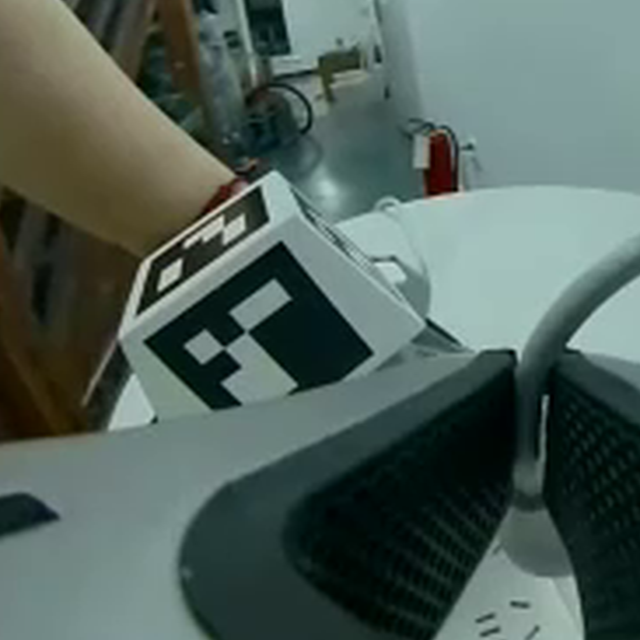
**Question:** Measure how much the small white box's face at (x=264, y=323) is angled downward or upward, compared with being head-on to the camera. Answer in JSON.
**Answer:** {"direction": "down", "degrees": 25}

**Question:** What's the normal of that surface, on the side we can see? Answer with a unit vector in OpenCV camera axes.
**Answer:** x=0.17, y=0.41, z=-0.90

